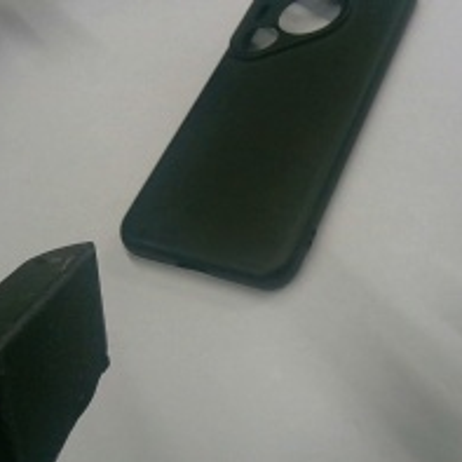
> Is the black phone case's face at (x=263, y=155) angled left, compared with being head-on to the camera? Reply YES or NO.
YES
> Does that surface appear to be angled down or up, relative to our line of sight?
Up
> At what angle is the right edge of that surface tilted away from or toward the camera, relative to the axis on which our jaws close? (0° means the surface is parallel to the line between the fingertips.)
18 deg toward the camera
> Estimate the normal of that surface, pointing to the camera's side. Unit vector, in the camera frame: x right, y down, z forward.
x=-0.36, y=-0.54, z=-0.77
